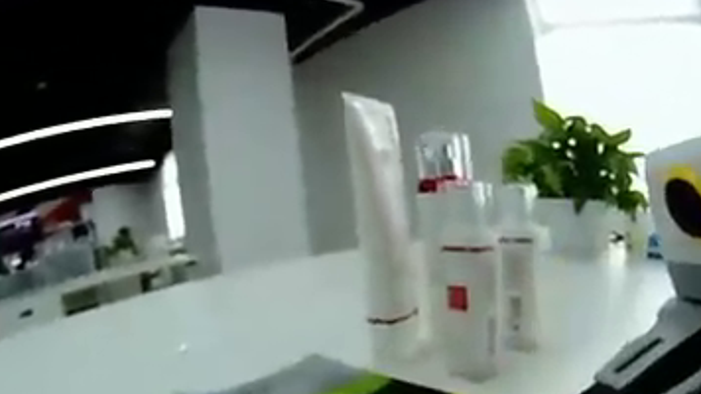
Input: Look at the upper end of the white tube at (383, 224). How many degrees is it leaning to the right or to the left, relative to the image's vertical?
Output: Left by 7 degrees
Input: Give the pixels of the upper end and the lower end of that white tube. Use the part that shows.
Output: (365, 91) and (396, 360)
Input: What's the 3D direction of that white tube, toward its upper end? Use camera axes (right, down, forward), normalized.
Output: x=-0.12, y=-0.99, z=0.05
